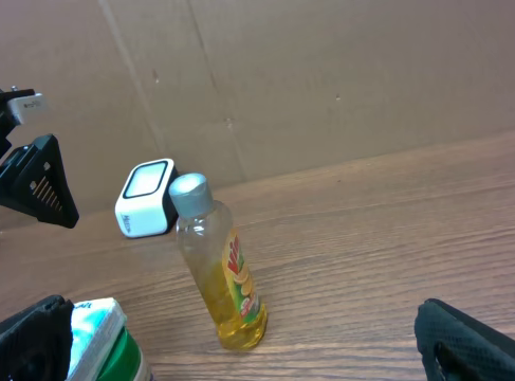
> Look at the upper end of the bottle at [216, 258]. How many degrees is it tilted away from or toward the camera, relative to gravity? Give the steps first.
Ends: upper [182, 175]; lower [252, 347]
Axis, lower to upper (right, down, forward): (-0.30, -0.90, -0.33)
Up: (-0.27, -0.87, -0.42)
Result: Away by 6°.
